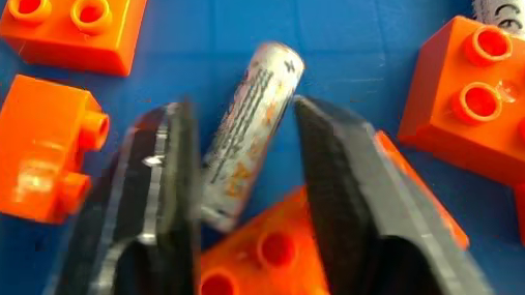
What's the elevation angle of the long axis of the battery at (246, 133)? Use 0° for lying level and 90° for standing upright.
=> 2°.
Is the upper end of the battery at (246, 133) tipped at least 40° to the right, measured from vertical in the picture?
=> No.
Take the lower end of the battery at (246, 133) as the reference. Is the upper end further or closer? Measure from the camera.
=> Further.
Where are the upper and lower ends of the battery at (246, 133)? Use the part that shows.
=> (281, 43) and (210, 226)
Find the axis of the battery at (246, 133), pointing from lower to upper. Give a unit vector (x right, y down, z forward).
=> [0.36, -0.92, 0.18]
